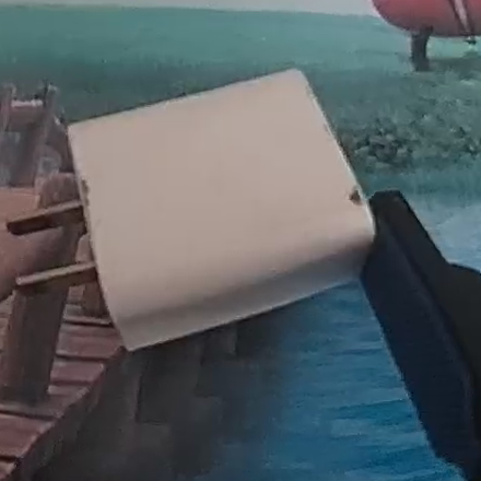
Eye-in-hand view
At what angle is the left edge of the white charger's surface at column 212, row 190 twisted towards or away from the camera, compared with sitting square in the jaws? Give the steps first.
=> Normal (right, down, forward): [0.02, -0.42, -0.91]
Line between the fingertips: [0.99, -0.02, 0.12]
Result: away by 4 degrees
